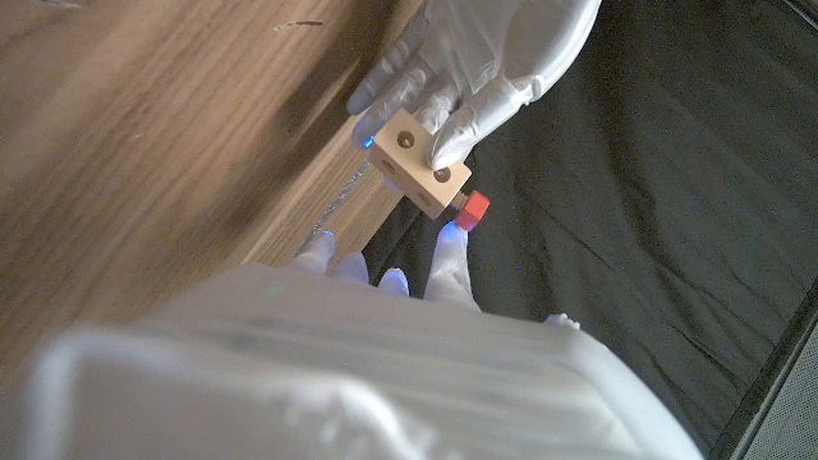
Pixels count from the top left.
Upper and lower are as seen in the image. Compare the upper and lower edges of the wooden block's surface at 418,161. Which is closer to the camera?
The lower edge
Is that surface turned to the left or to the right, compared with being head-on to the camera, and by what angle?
10° to the right
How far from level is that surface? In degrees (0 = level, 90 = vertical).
82°
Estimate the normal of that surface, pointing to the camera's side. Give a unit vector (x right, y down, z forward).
[0.13, -0.20, -0.97]
